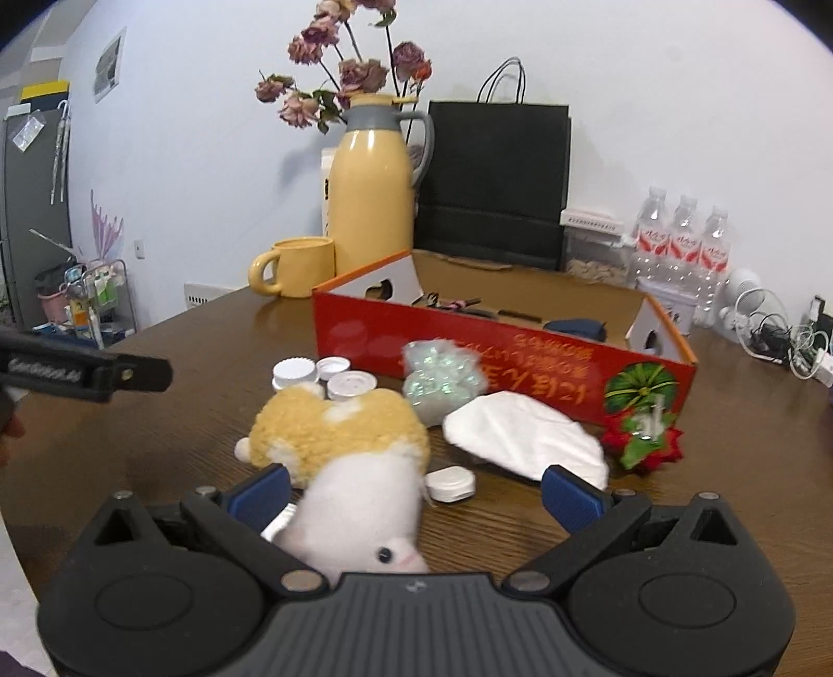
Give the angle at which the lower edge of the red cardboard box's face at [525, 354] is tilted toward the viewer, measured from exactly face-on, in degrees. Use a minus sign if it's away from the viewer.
-26
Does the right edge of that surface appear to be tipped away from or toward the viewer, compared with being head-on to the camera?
Toward the viewer.
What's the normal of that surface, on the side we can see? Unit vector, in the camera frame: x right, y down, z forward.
[-0.37, 0.40, -0.84]
